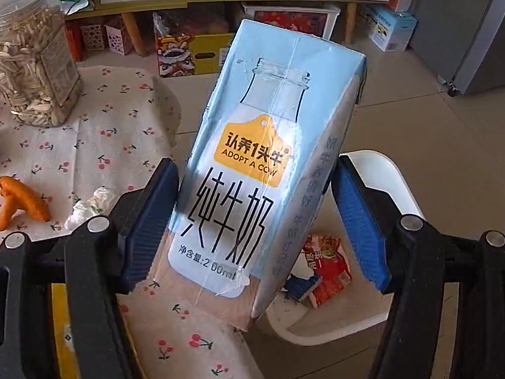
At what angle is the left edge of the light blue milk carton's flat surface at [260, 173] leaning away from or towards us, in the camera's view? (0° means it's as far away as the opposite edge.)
13 deg away
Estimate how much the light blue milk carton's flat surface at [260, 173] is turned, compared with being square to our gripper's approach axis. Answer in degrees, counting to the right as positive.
-17
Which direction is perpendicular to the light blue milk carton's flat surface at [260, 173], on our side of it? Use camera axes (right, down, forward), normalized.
x=-0.26, y=0.06, z=-0.96
